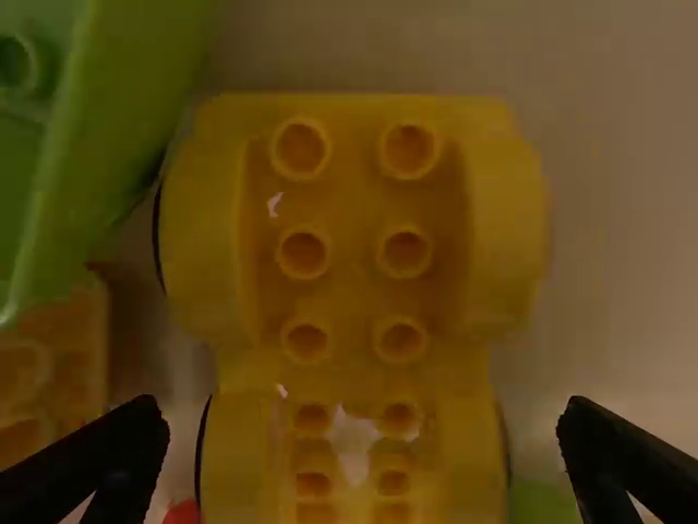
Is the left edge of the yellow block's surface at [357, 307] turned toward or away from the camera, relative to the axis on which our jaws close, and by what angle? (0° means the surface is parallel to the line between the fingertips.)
1° toward
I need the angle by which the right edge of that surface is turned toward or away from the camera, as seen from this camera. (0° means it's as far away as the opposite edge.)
1° away
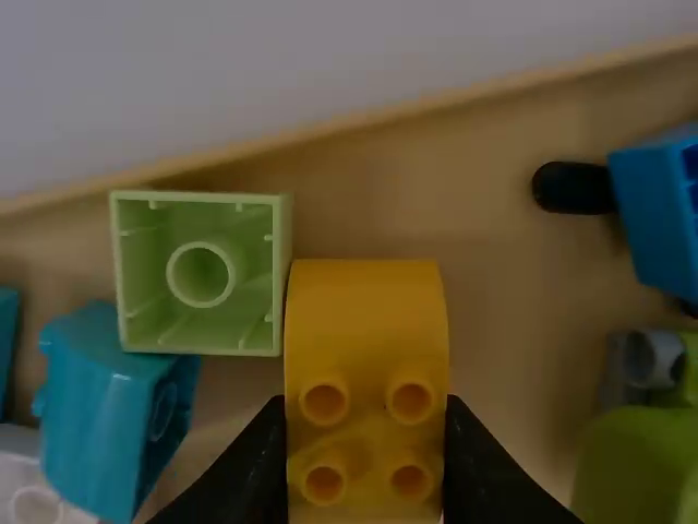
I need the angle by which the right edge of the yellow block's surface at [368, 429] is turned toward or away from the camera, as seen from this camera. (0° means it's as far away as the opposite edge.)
2° away
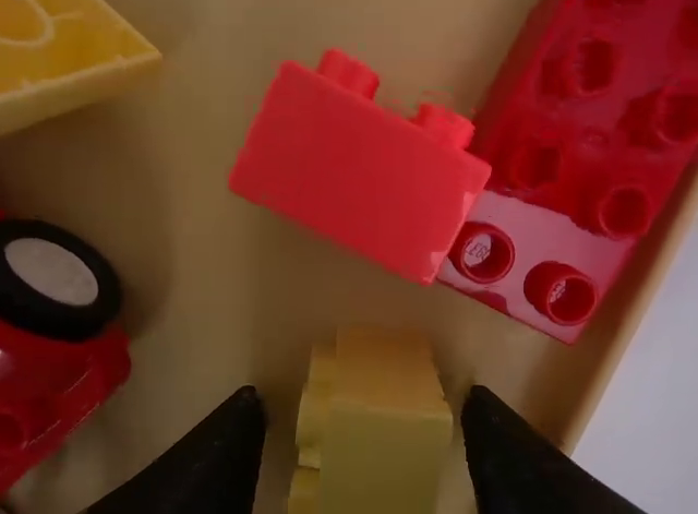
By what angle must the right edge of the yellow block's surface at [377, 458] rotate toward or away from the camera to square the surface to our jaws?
turn it 5° away from the camera
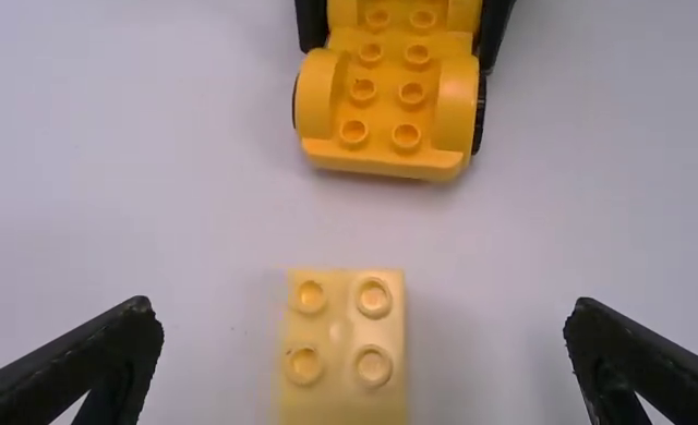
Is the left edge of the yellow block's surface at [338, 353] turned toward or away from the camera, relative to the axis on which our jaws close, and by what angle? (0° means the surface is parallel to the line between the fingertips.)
5° away
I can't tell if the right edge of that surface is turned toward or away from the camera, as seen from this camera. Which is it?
toward
